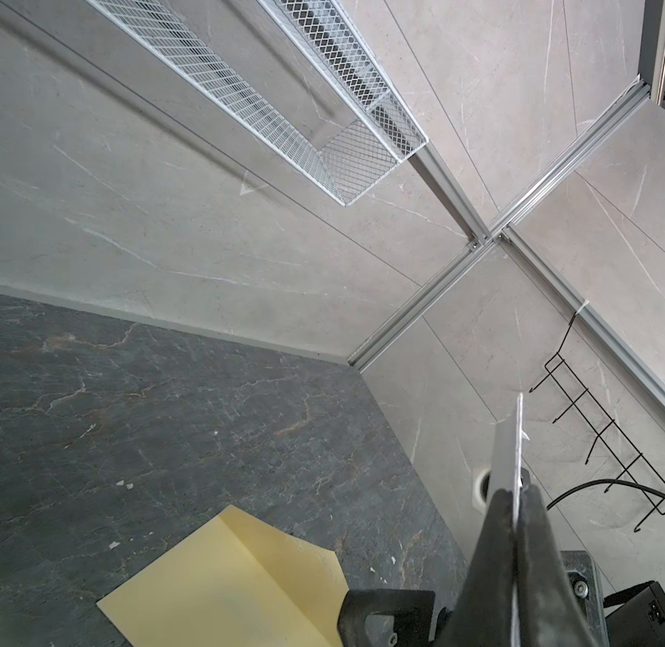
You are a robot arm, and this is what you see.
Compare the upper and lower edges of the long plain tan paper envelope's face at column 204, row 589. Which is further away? the upper edge
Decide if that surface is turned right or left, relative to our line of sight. right
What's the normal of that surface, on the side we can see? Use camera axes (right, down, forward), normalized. (0.67, -0.65, -0.35)
